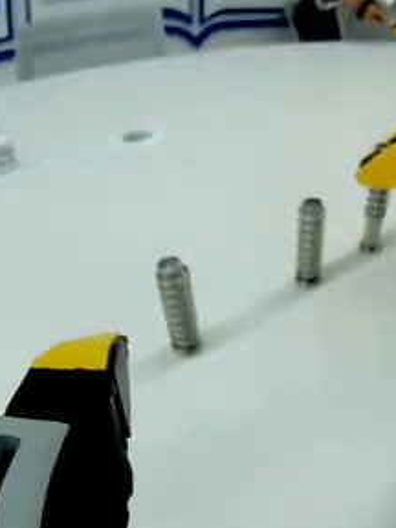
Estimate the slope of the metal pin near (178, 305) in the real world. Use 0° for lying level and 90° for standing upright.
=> 88 degrees
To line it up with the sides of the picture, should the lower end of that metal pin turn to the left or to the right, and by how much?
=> turn it to the left by 11 degrees
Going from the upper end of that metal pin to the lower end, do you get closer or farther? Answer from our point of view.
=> farther
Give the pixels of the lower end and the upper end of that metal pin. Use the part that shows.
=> (188, 353) and (169, 257)
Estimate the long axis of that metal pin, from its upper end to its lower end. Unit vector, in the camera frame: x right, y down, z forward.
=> (0.08, 0.79, 0.61)
